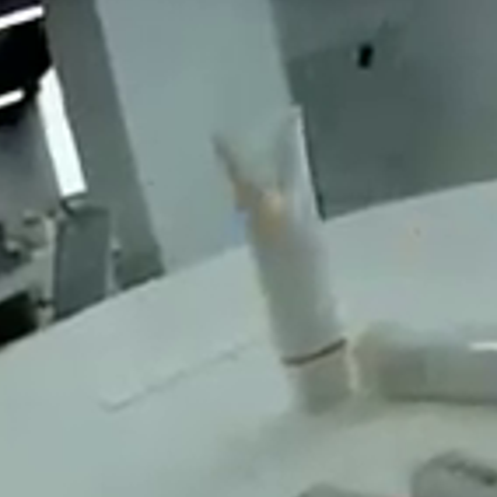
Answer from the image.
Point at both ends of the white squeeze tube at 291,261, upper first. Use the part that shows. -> 258,117 and 326,407
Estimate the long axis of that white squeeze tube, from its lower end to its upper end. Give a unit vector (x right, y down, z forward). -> x=-0.25, y=-0.96, z=-0.11
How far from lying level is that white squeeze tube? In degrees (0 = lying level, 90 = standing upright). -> 89°
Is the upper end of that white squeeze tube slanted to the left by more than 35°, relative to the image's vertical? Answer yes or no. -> No
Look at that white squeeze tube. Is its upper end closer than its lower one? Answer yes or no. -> Yes
